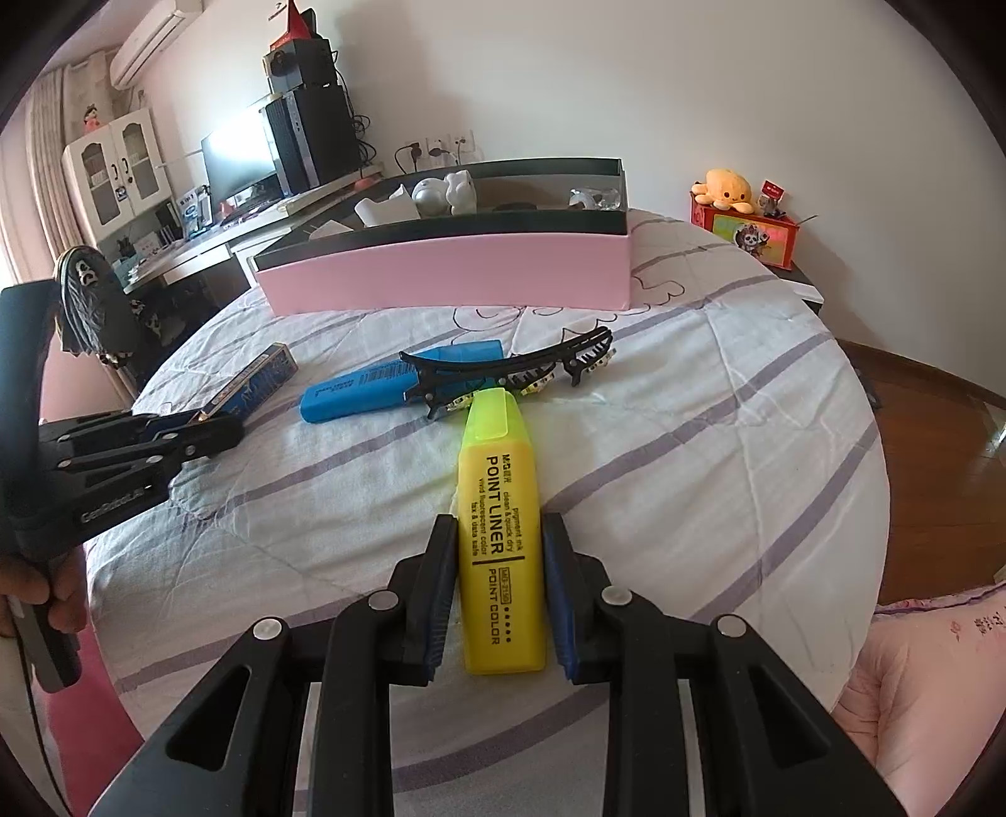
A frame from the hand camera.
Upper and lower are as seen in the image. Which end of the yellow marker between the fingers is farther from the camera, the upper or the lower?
upper
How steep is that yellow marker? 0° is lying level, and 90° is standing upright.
7°
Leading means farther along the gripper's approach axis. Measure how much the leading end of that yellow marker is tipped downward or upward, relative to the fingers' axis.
up by 38°
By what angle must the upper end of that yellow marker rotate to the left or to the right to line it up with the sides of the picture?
turn it right by 2°
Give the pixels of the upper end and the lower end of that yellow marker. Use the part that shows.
494,388 and 505,674
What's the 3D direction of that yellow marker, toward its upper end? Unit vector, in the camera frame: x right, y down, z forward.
[-0.04, -0.77, 0.64]
